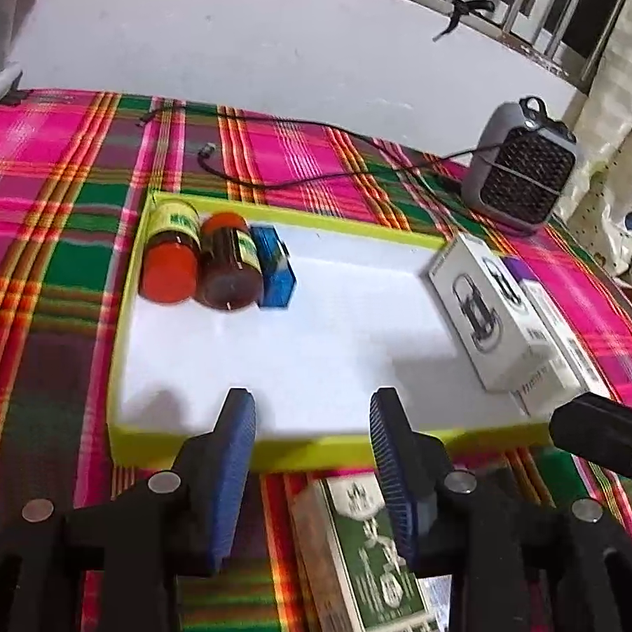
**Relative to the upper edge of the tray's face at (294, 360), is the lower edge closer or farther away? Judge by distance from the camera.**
Closer

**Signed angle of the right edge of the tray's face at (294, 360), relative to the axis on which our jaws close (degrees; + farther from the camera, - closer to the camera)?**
16

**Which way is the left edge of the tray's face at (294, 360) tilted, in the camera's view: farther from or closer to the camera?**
Closer to the camera

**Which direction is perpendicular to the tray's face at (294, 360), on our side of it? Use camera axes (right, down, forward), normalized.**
[0.30, -0.67, -0.68]

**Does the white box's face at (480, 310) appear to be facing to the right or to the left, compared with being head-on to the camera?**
To the left

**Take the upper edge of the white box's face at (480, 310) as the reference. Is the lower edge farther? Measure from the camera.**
No

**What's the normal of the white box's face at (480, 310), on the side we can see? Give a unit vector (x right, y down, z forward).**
[-0.90, -0.14, -0.40]

